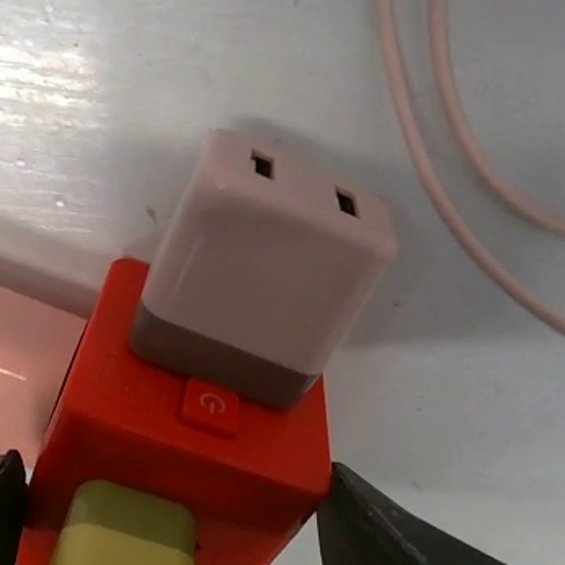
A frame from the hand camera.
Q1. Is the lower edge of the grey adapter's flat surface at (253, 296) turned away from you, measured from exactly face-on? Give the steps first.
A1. Normal (right, down, forward): (0.05, 0.45, -0.89)
Result: yes

